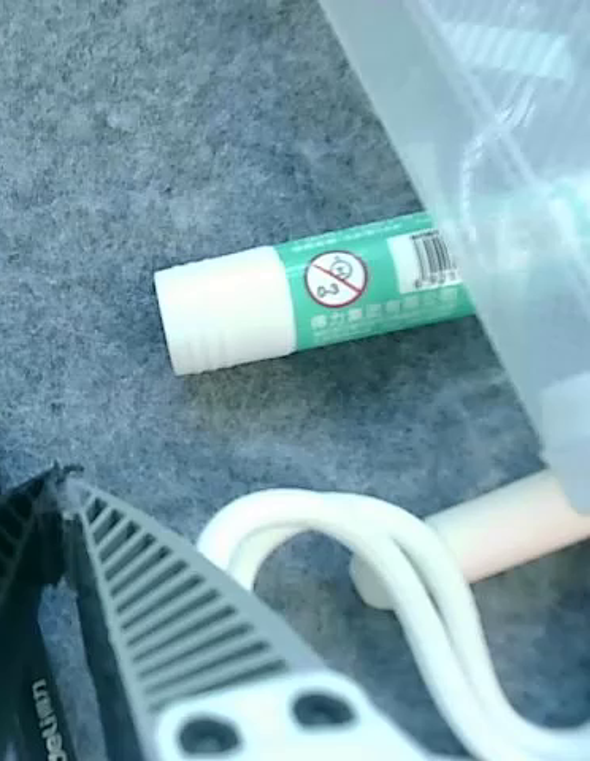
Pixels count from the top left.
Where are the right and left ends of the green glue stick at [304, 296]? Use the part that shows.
[463, 259] and [164, 329]
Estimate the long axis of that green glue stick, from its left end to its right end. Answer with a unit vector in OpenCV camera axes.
[0.97, -0.22, 0.13]
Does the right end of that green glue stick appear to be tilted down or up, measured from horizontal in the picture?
up
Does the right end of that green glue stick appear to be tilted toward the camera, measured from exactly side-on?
nope
